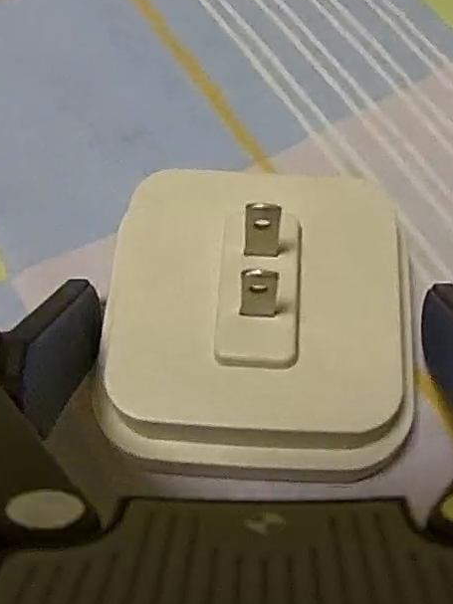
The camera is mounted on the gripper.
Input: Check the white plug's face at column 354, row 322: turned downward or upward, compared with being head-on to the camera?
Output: Up.
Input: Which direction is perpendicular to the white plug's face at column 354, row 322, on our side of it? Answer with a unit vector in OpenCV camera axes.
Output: (-0.03, -0.41, -0.91)
